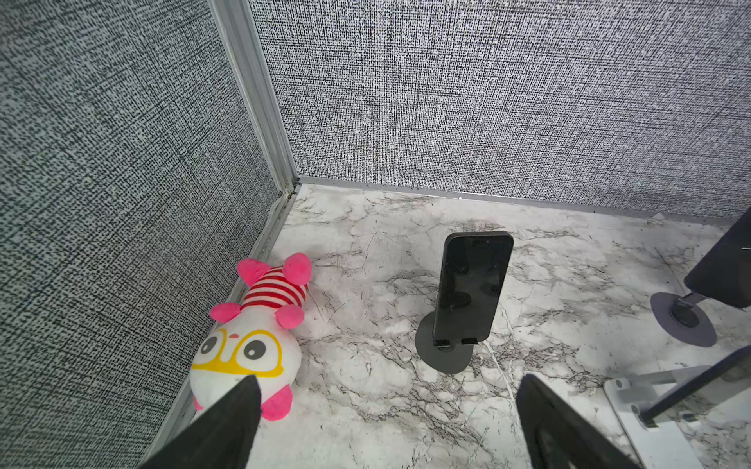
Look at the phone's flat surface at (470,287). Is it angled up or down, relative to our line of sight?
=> down
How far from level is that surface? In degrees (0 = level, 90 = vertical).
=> 69°
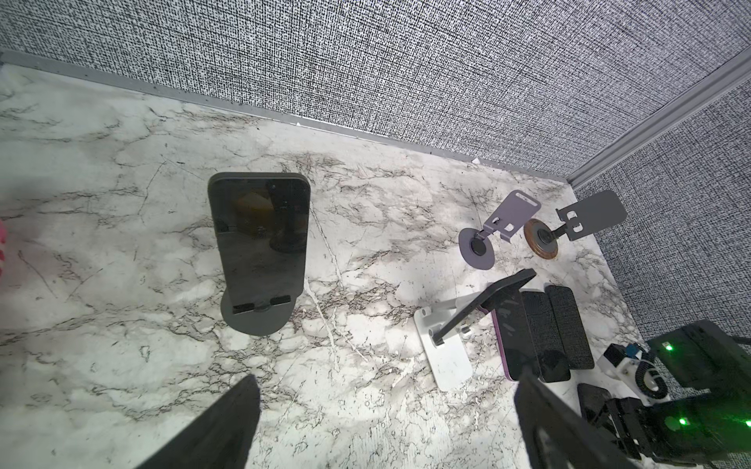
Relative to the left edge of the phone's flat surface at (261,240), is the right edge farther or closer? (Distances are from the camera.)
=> farther
